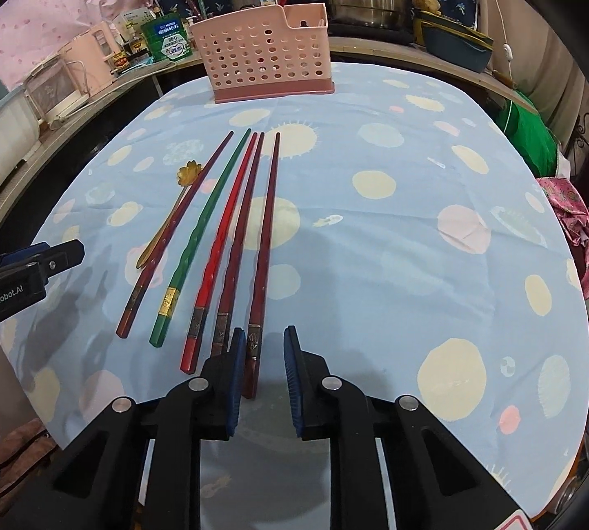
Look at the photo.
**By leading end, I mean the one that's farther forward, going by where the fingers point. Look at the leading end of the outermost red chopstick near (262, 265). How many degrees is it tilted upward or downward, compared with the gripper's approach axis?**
Upward by 46°.

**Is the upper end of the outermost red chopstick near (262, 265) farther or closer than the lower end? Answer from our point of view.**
Farther.

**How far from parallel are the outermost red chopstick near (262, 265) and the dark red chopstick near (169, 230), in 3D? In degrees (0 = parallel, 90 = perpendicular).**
10°.

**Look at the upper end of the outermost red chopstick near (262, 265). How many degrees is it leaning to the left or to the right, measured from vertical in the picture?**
To the right by 6°.

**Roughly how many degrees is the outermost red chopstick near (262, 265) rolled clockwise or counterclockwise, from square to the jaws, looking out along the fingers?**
Clockwise by 7°.

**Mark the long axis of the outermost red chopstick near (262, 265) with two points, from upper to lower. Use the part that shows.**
(278, 132) and (248, 398)

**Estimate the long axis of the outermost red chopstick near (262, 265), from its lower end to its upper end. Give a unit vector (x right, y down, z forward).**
[0.03, -0.85, 0.53]

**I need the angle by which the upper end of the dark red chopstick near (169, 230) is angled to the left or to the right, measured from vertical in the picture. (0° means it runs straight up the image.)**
To the right by 29°.

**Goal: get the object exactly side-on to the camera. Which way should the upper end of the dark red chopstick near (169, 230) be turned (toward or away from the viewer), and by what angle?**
Turn it toward the viewer by 33°.

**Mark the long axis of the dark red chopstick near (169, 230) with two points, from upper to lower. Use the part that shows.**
(232, 131) and (120, 337)

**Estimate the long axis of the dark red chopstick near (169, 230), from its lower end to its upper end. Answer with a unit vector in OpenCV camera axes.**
[0.21, -0.84, 0.49]

